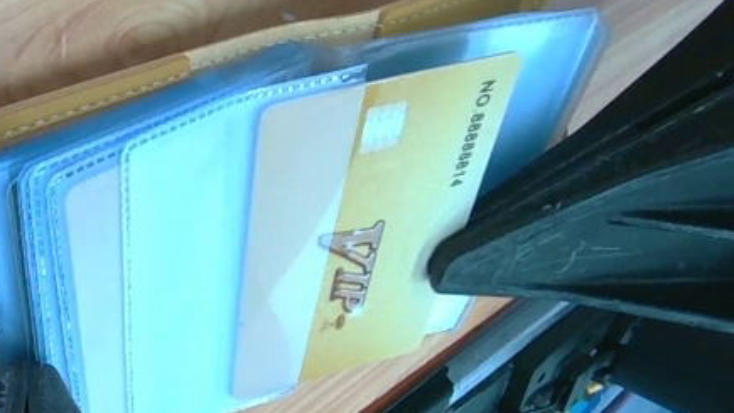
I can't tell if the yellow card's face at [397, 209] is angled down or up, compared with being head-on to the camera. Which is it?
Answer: Down.
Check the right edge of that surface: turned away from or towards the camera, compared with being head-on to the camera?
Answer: Away.
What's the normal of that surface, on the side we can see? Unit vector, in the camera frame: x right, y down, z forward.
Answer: x=0.53, y=0.55, z=-0.64
